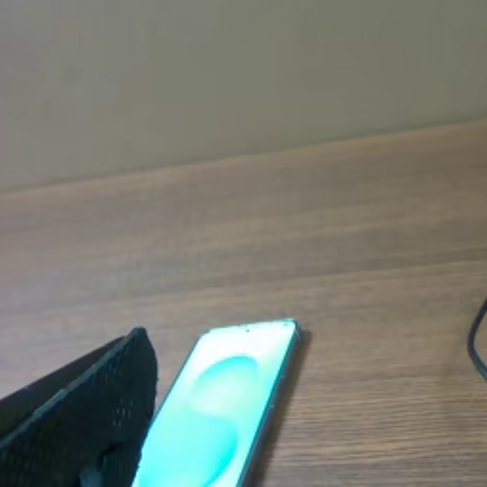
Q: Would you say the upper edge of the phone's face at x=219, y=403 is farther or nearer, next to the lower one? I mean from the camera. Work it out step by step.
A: Normal (right, down, forward): [-0.37, -0.80, -0.47]
Result: farther
